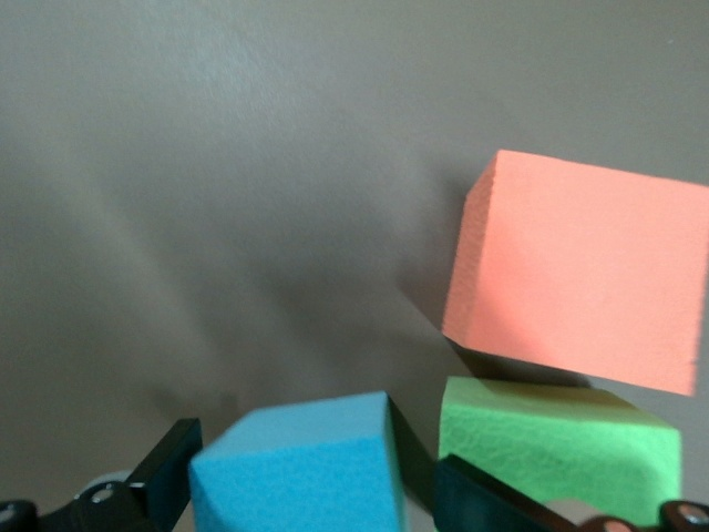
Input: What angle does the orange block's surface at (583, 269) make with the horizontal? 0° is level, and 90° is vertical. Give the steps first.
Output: Normal (right, down, forward): [-0.11, -0.10, -0.99]
Up: [-0.11, -0.09, -0.99]
Result: 0°
